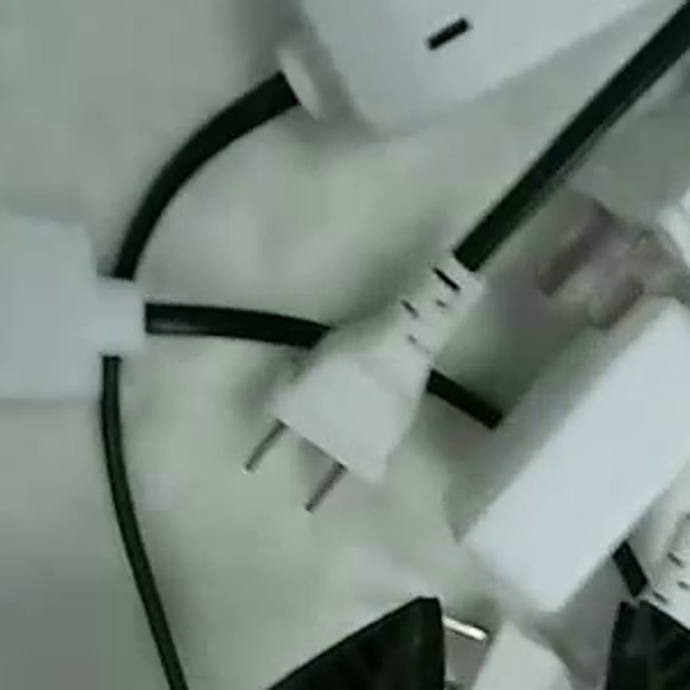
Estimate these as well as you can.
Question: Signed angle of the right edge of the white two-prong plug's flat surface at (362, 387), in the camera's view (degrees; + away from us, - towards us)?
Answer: -5

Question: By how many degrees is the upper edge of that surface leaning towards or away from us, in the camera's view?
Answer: 17° towards us

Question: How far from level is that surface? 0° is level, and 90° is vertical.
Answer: 5°

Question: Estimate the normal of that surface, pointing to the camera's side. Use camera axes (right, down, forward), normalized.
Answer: (-0.10, 0.26, -0.96)

